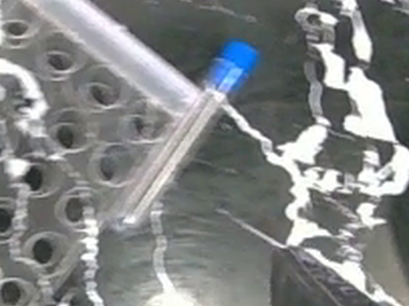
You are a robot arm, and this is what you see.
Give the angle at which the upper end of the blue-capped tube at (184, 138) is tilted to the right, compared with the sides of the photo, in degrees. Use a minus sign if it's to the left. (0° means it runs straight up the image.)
35
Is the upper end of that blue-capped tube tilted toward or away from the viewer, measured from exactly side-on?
Away from the viewer.
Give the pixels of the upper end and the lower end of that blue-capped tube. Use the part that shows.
(250, 45) and (119, 229)
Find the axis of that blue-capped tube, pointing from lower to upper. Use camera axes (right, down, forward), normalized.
(0.57, -0.81, 0.15)
